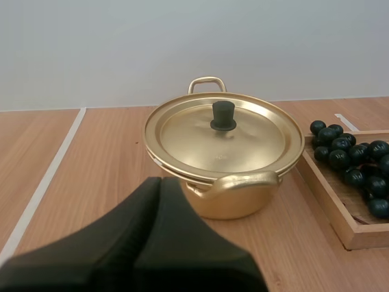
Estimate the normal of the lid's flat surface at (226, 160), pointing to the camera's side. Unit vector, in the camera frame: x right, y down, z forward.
[0.00, -0.82, -0.58]
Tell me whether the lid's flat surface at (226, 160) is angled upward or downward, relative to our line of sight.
up
